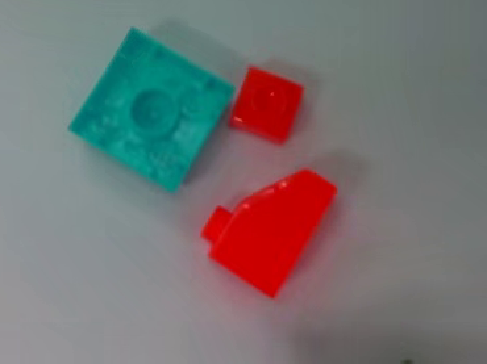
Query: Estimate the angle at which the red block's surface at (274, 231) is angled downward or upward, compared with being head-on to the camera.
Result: upward by 1 deg
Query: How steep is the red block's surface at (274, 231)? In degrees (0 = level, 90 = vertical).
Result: 0 deg
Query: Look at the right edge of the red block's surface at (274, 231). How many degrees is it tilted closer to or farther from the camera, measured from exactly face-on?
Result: farther from the camera by 6 deg
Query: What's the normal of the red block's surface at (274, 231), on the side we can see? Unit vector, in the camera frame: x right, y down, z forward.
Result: (0.06, -0.08, -1.00)
